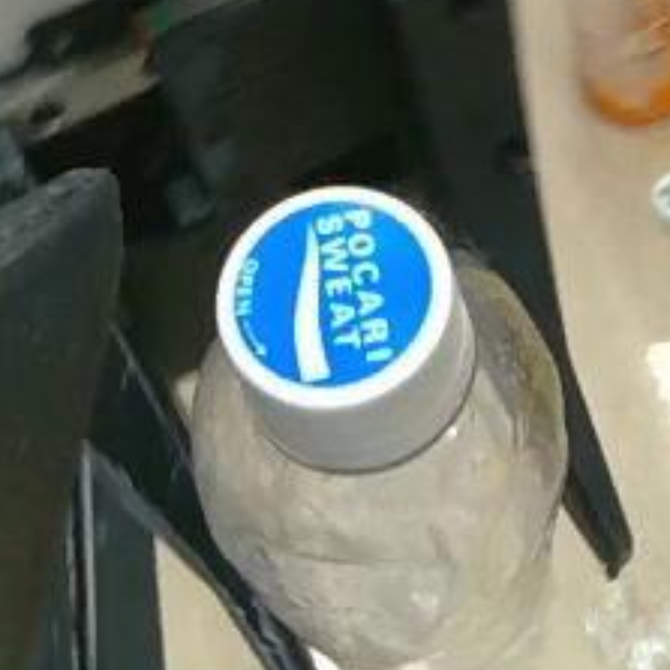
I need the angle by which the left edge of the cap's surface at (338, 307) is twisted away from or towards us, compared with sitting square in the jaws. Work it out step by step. Normal (right, down, forward): [-0.18, -0.31, -0.93]
Line between the fingertips: [1.00, 0.01, -0.08]
Result: away by 6 deg
